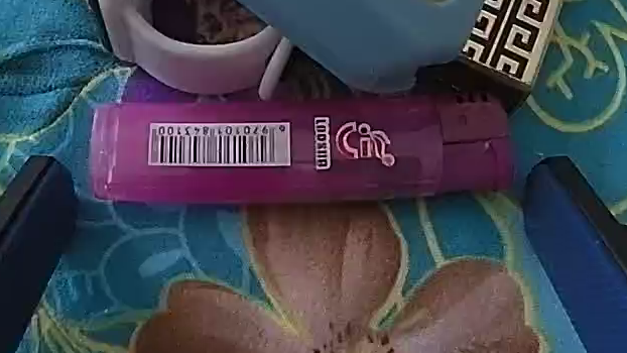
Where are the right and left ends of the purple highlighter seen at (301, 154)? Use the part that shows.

(512, 143) and (90, 153)

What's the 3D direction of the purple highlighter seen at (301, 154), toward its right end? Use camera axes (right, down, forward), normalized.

[1.00, -0.03, 0.03]

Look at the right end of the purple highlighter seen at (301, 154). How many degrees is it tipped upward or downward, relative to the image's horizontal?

1 degree up.

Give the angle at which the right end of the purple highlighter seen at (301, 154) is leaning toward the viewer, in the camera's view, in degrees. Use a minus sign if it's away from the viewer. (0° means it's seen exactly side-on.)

0

